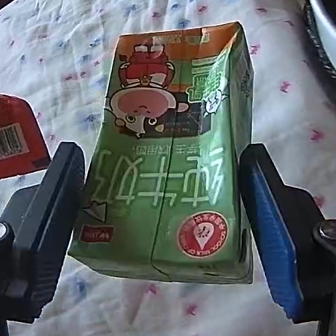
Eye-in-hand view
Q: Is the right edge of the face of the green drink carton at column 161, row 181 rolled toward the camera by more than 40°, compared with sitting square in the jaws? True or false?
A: False
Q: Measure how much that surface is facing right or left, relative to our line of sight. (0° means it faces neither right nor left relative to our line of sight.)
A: 17° left
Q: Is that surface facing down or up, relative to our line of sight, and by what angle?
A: 25° up
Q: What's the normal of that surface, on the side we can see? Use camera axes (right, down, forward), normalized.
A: x=-0.26, y=-0.44, z=-0.86
